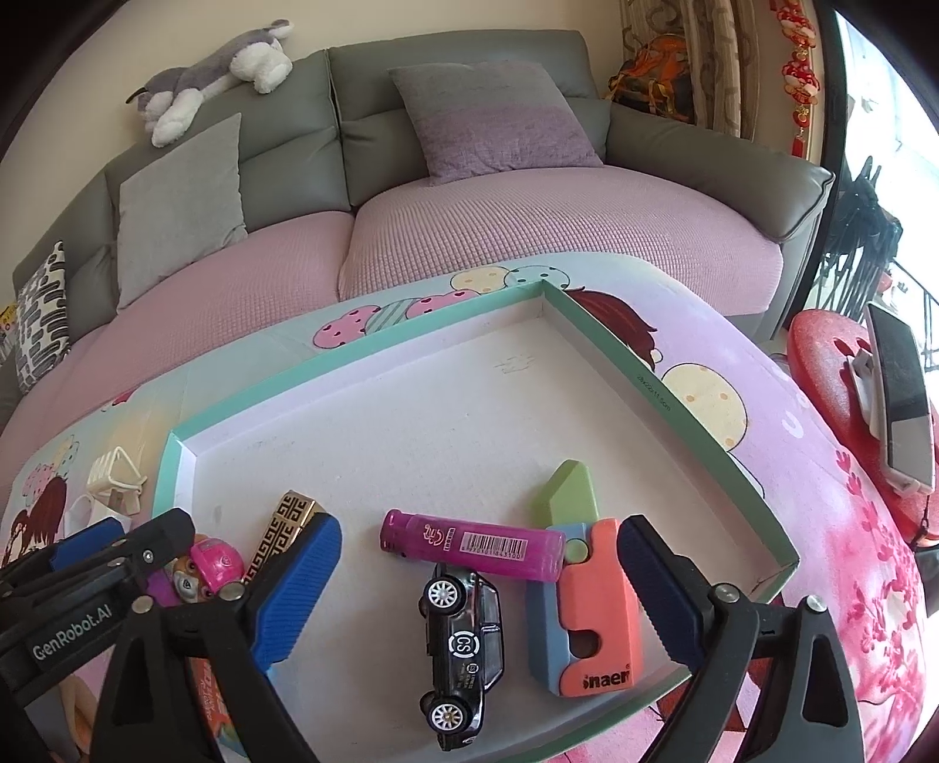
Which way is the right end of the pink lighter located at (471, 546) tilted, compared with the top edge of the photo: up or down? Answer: down
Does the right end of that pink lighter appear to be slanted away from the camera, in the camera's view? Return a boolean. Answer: false
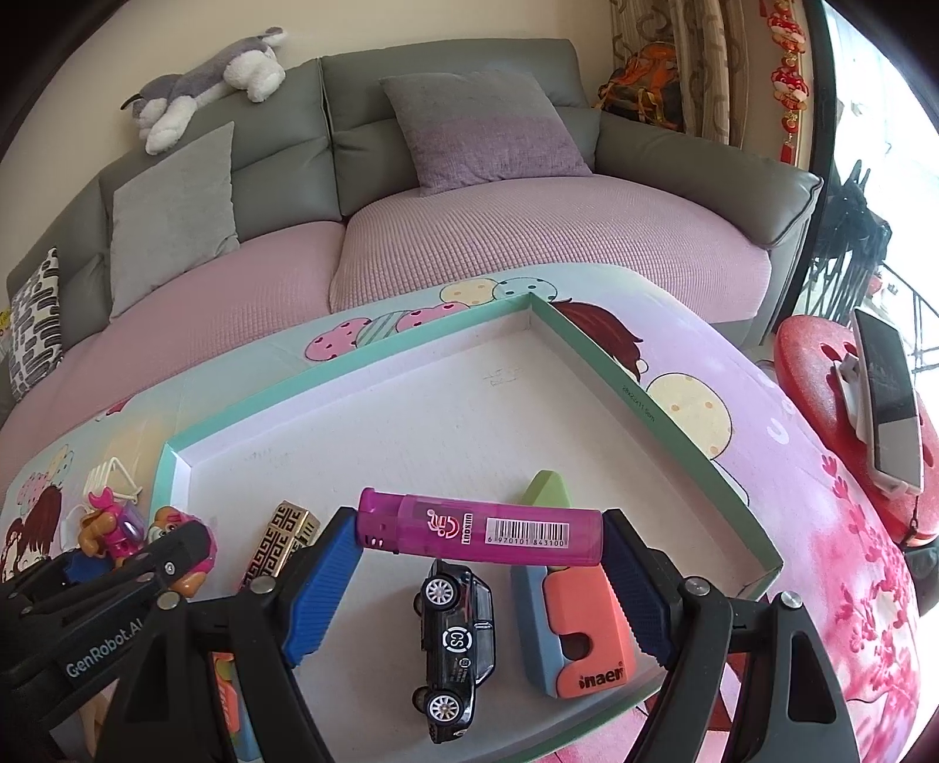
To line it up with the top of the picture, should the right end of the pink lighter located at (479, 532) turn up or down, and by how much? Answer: turn it 6 degrees up
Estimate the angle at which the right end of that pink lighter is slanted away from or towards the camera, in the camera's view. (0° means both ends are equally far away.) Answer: 0 degrees
